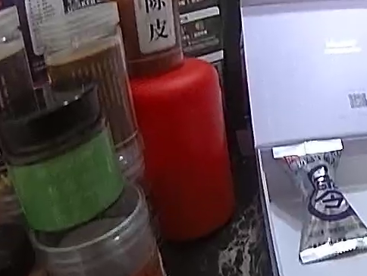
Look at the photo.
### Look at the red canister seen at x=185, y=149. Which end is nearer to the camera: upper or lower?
Upper

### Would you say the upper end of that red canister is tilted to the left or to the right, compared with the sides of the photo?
Left

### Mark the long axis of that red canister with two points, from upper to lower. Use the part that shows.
x=173, y=61 and x=200, y=238

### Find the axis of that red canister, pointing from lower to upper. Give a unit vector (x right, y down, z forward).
[-0.16, -0.93, -0.34]

